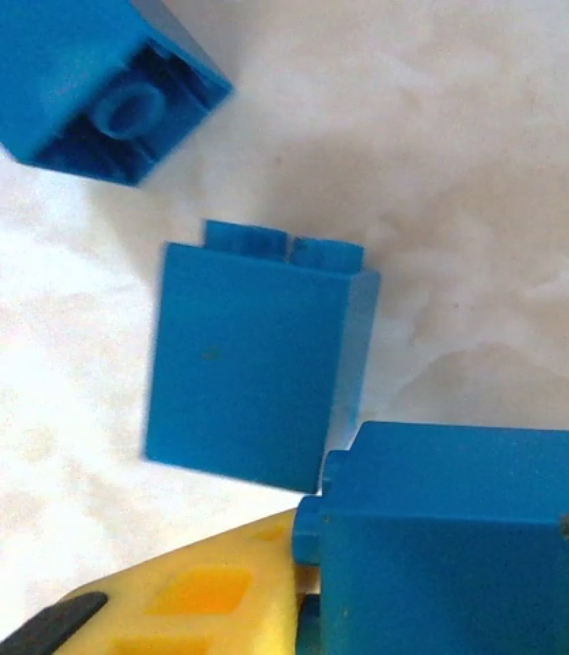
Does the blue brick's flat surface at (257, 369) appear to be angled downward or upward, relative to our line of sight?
downward
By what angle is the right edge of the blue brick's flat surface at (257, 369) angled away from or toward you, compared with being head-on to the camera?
21° toward me
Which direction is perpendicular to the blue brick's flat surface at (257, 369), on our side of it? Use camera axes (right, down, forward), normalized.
x=-0.31, y=0.12, z=-0.94
